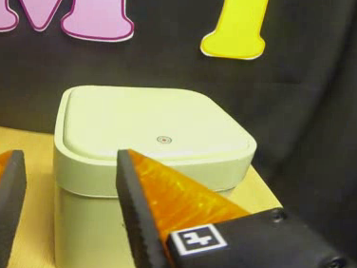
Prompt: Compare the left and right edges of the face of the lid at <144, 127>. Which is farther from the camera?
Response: right

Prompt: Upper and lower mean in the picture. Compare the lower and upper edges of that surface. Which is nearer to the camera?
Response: lower

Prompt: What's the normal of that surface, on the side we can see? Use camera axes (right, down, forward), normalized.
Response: [0.19, -0.86, -0.48]

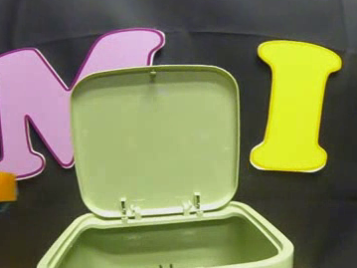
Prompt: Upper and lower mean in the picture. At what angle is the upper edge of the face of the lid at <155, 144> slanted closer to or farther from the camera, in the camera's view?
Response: closer by 6°

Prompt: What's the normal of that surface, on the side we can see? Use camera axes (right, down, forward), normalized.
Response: [0.07, 0.07, -0.99]

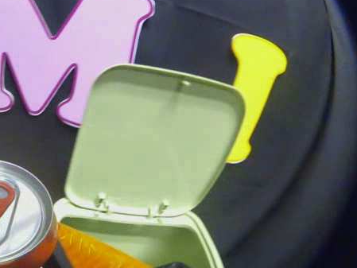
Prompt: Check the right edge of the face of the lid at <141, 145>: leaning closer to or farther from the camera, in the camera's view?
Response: farther

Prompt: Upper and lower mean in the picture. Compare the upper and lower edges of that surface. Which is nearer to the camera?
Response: upper

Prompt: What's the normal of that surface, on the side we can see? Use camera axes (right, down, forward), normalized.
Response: [0.33, 0.41, -0.85]

